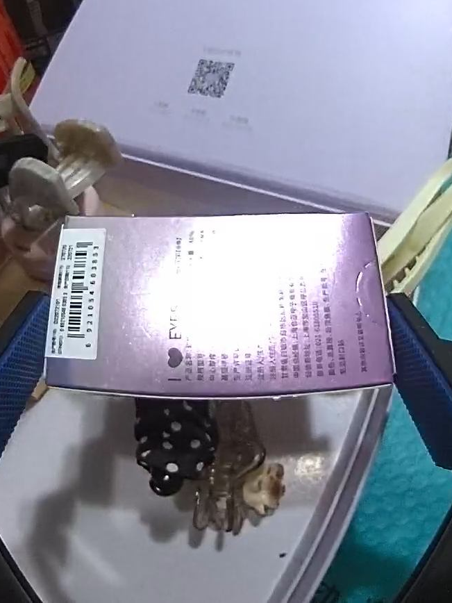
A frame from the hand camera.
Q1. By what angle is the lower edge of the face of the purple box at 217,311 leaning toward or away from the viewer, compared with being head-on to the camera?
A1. 15° toward the viewer.

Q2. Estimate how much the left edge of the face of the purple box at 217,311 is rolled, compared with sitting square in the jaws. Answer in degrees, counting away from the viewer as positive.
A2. 2

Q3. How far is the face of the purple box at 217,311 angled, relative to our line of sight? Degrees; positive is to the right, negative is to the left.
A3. -2

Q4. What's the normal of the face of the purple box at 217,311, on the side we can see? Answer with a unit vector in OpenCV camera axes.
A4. (-0.02, -0.28, -0.96)

